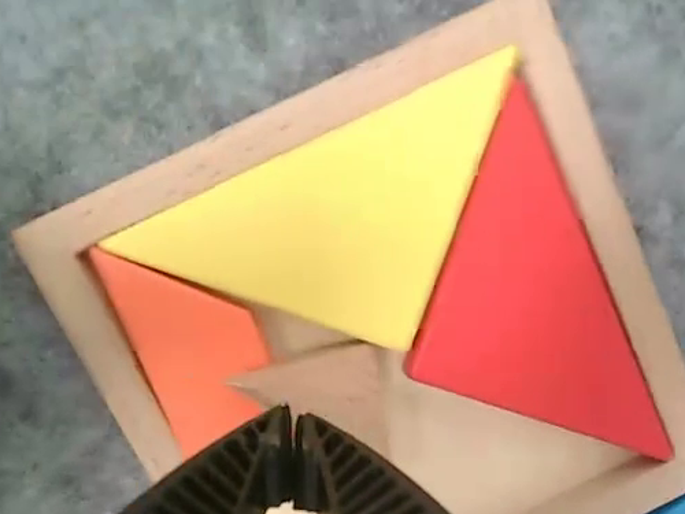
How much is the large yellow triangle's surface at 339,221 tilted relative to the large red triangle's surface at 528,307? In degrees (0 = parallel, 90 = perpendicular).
0 degrees.

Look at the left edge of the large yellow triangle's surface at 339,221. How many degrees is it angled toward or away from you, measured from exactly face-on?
6 degrees toward.

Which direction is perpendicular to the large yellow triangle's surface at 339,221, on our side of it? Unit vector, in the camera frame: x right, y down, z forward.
x=0.11, y=0.04, z=-0.99

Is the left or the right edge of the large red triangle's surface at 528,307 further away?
Right.

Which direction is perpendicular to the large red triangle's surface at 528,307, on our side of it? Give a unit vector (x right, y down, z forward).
x=0.11, y=0.05, z=-0.99

